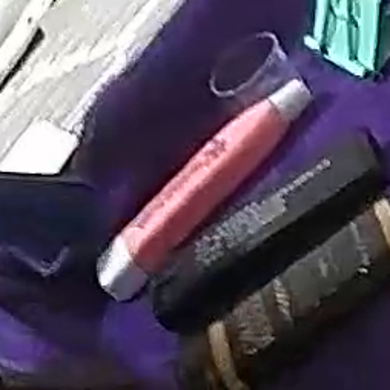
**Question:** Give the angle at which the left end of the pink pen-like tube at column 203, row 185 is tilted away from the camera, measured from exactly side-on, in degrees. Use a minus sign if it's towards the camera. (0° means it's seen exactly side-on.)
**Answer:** 3

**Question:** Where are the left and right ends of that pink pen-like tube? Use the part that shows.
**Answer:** column 104, row 288 and column 307, row 87

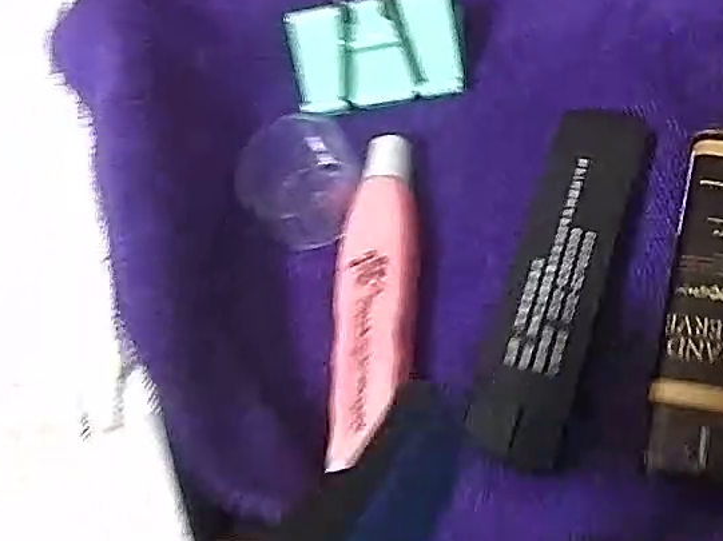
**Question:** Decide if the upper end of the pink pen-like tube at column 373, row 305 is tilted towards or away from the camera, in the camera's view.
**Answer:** away

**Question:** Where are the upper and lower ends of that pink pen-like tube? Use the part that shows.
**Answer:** column 397, row 136 and column 358, row 474

